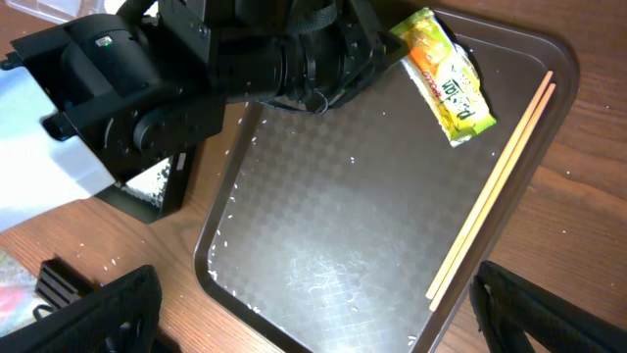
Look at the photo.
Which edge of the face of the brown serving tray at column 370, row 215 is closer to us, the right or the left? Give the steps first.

Normal (right, down, forward): x=-0.36, y=0.02, z=-0.93
Result: right

